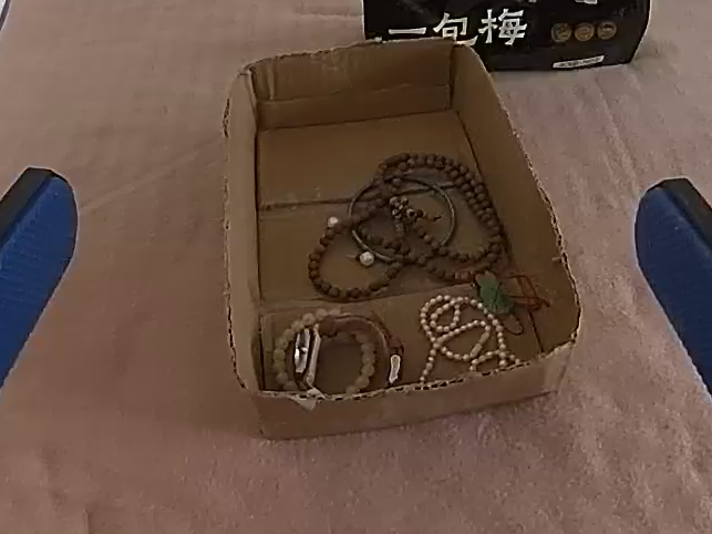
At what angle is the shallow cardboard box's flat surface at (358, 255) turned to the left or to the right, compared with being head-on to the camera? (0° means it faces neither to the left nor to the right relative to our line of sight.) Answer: 4 deg left
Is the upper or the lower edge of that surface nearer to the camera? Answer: Lower
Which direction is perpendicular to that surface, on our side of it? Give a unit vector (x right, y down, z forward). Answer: (-0.05, -0.58, -0.81)
